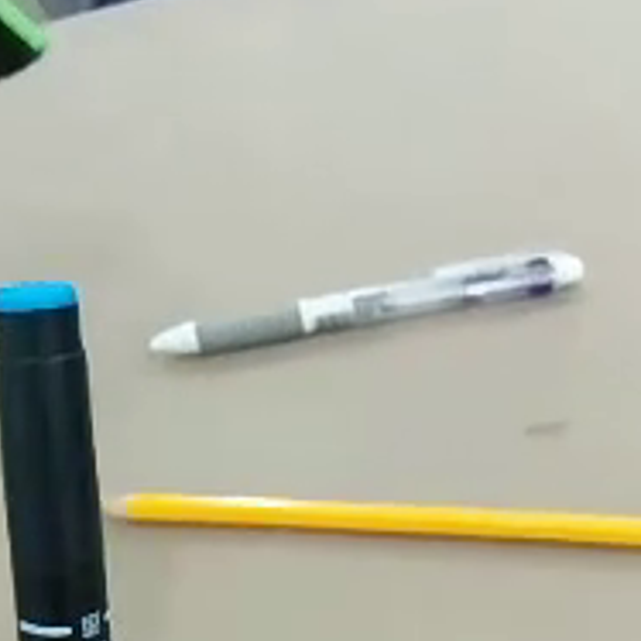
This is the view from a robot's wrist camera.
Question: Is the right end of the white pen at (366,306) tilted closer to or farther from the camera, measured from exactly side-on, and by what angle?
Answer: 6 degrees farther from the camera

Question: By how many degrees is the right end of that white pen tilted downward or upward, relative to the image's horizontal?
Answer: 12 degrees upward

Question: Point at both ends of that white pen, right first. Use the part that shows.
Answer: (581,263) and (153,353)

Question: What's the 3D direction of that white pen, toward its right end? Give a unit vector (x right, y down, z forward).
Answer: x=0.97, y=-0.22, z=0.06

